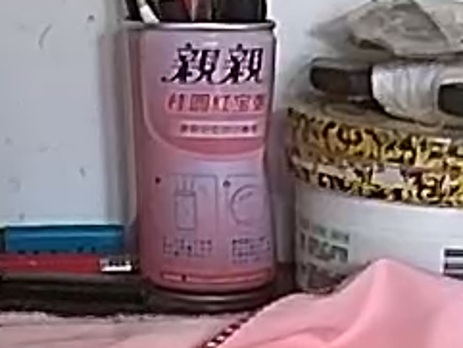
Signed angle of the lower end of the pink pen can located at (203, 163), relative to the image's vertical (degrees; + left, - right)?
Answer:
-3
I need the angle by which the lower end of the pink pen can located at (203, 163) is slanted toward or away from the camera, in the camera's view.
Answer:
away by 12 degrees
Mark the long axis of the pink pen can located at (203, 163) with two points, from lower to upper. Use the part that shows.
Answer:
(209, 304) and (195, 22)
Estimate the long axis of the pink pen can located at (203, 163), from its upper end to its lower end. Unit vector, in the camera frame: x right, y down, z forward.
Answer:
[0.01, 0.98, 0.22]
